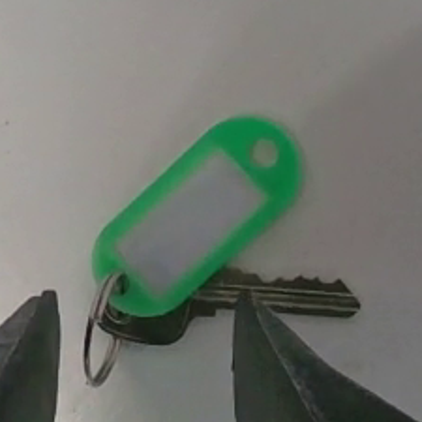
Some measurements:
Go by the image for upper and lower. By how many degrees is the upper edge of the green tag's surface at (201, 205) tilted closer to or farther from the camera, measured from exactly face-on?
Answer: farther from the camera by 3°
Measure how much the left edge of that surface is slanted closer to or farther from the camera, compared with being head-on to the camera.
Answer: farther from the camera by 6°
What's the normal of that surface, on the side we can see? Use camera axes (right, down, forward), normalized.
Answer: (-0.09, -0.04, -1.00)
